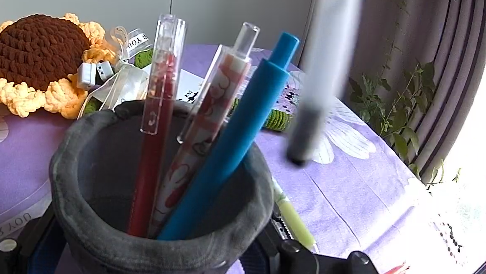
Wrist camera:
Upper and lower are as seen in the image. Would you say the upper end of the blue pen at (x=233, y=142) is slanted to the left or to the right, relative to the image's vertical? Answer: Right
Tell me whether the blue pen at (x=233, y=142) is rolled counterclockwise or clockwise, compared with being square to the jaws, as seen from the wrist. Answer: CW
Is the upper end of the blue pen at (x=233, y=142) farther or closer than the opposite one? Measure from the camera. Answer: Closer
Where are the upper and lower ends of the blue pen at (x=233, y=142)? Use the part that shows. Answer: (x=291, y=35) and (x=165, y=244)
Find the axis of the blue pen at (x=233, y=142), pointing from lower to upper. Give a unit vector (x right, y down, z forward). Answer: (0.51, -0.83, -0.24)
